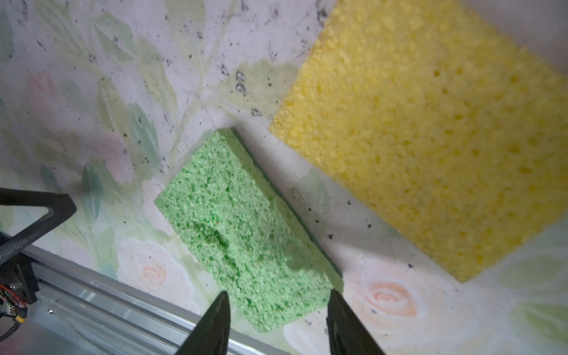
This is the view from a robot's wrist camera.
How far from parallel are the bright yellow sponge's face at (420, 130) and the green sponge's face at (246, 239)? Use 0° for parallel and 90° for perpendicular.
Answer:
3 degrees
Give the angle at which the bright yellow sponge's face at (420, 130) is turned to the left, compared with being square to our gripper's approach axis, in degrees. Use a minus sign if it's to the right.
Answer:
18
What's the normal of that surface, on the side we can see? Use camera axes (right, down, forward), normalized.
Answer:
[-0.27, 0.26, -0.93]
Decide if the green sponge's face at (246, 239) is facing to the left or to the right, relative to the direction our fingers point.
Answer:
Left
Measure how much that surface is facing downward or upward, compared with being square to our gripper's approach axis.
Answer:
10 degrees up
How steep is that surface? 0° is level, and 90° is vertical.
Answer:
2 degrees
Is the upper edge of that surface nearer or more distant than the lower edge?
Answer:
Nearer
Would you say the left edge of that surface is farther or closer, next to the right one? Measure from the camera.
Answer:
Farther
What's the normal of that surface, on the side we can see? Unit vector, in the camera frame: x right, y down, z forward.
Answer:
[-0.26, 0.23, -0.94]
